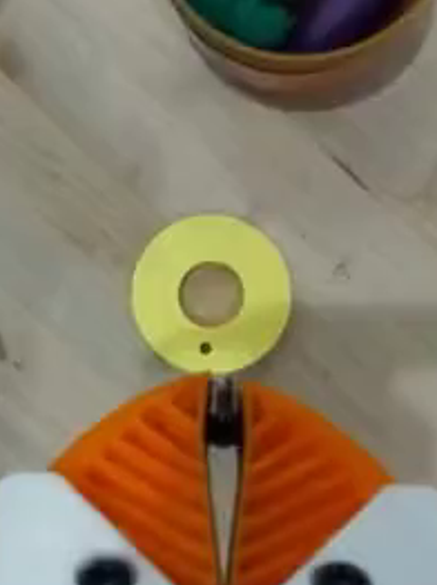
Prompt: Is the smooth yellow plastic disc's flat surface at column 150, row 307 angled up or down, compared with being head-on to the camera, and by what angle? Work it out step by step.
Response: Normal (right, down, forward): [-0.01, -0.01, -1.00]
Result: Down by 1 degree.

